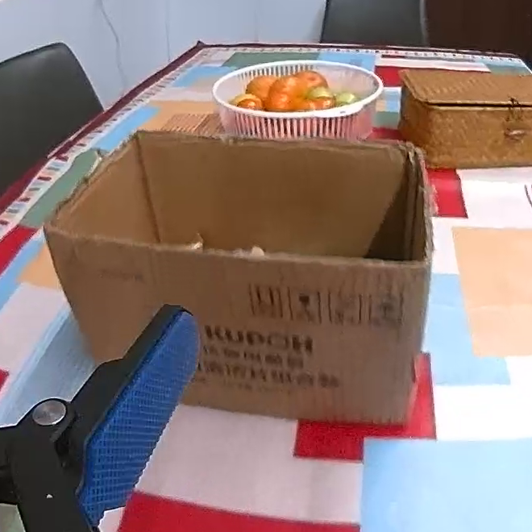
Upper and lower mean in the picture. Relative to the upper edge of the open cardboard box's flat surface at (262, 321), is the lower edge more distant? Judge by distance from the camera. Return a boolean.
True
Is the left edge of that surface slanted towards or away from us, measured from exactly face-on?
Away.
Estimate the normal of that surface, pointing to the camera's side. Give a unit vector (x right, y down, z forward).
x=-0.22, y=0.63, z=-0.75
